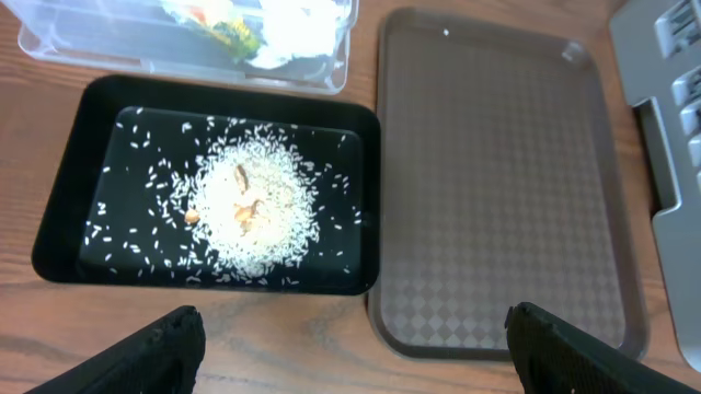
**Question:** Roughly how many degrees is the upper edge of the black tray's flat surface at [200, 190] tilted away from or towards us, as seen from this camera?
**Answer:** away from us by 19 deg

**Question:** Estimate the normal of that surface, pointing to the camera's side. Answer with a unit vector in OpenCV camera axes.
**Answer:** (0.17, -0.30, -0.94)

